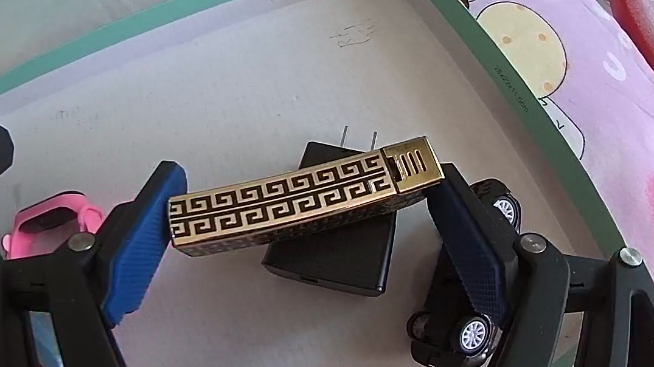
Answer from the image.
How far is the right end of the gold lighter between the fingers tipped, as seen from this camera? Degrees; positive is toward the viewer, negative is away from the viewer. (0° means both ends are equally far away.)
-7

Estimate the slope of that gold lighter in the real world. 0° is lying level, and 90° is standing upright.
6°

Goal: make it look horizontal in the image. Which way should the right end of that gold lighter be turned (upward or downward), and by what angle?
turn it down by 15°

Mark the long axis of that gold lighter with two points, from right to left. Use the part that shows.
(438,160) and (168,232)

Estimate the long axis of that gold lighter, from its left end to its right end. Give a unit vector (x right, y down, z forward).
[0.95, -0.27, 0.17]

